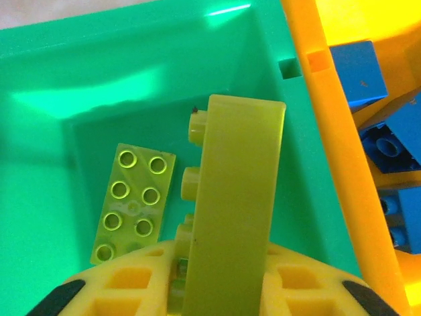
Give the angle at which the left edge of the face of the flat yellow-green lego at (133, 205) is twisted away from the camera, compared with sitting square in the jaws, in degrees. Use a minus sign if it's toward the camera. -2
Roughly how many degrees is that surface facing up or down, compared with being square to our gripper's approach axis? 33° up.
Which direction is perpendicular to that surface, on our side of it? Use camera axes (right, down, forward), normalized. (0.04, -0.12, -0.99)
